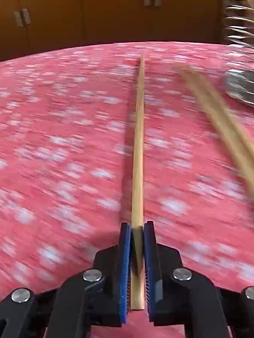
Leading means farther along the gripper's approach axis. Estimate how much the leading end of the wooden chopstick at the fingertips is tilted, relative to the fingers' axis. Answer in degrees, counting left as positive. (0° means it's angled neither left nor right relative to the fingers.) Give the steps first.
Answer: Ends: upper (x=140, y=55); lower (x=136, y=309)
Axis, lower to upper (right, down, forward): x=0.04, y=-0.78, z=0.63
Fingers: x=0.03, y=-0.25, z=0.97
Result: -1
